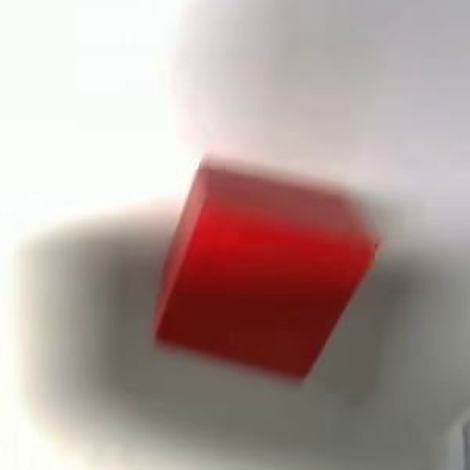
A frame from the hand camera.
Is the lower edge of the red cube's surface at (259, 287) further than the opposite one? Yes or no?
yes
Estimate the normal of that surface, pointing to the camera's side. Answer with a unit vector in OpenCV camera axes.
(0.06, 0.34, -0.94)
